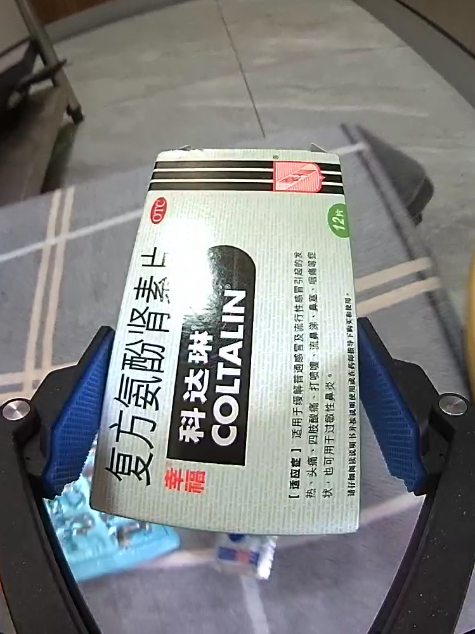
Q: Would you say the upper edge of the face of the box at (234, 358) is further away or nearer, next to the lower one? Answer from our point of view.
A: Further away.
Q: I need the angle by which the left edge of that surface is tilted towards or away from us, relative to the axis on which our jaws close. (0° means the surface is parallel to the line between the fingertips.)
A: Away from us by 3 degrees.
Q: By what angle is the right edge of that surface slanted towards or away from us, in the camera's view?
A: Towards us by 3 degrees.
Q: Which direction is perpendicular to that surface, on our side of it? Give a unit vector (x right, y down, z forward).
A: [-0.04, -0.37, -0.93]
